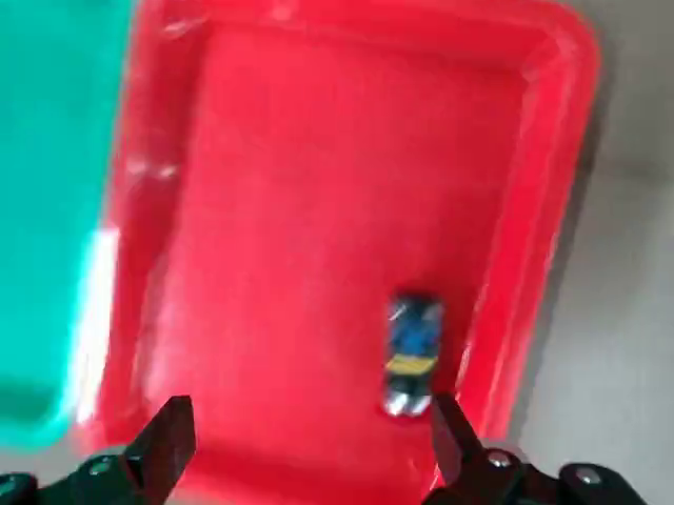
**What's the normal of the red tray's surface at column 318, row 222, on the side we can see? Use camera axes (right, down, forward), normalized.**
[-0.09, 0.07, -0.99]

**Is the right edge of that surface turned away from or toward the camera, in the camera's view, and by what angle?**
8 degrees toward the camera

